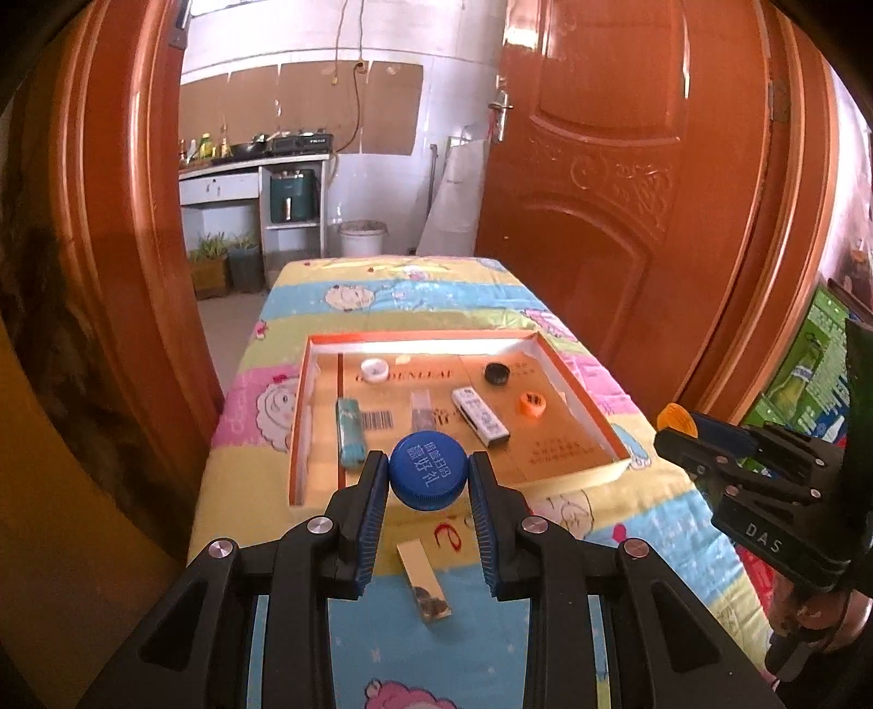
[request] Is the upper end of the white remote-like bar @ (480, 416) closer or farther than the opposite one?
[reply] farther
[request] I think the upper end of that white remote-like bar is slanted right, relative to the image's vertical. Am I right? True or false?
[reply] false
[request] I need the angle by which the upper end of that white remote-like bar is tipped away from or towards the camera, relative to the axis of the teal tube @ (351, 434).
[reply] 7° towards the camera
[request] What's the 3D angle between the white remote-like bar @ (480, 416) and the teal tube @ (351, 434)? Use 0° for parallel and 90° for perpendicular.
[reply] 12°
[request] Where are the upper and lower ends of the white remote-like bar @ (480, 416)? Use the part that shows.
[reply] (456, 387) and (503, 445)
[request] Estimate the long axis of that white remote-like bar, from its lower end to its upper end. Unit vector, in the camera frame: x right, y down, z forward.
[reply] x=-0.43, y=-0.52, z=0.74
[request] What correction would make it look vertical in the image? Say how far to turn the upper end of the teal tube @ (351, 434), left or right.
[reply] turn it 5° right
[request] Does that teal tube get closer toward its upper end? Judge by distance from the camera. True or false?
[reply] false
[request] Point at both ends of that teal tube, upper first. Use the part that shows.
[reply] (348, 397) and (354, 470)
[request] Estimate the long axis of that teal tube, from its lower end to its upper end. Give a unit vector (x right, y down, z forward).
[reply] x=-0.24, y=-0.52, z=0.82
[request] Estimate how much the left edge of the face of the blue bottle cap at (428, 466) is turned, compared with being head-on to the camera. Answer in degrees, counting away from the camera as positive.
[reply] -1
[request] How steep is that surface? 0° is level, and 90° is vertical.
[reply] 17°
